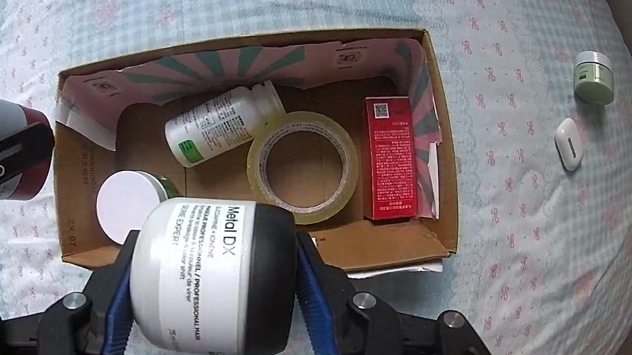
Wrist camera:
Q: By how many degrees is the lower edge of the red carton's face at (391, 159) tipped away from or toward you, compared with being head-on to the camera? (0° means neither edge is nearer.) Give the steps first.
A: Normal (right, down, forward): [0.06, -0.01, -1.00]
Result: 4 degrees toward.
